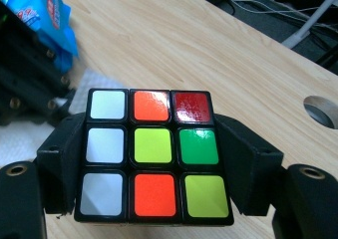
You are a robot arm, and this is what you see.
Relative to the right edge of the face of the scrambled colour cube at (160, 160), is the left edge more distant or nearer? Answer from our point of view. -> Nearer
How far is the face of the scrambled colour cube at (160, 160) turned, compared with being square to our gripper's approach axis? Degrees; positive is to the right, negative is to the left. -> 1
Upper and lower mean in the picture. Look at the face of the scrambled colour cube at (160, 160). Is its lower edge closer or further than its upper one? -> Closer
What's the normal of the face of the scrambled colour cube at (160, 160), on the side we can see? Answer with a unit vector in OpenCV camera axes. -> x=0.19, y=-0.47, z=-0.86
